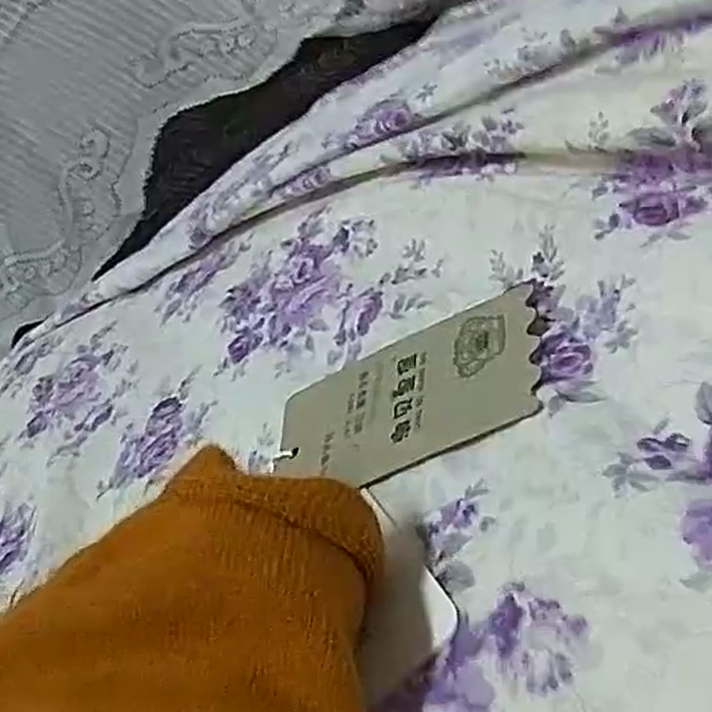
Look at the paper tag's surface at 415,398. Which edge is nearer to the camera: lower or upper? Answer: Lower.
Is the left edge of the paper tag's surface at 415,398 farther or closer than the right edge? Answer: Farther.
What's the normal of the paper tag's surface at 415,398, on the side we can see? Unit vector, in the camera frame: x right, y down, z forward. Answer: [-0.64, -0.62, -0.46]
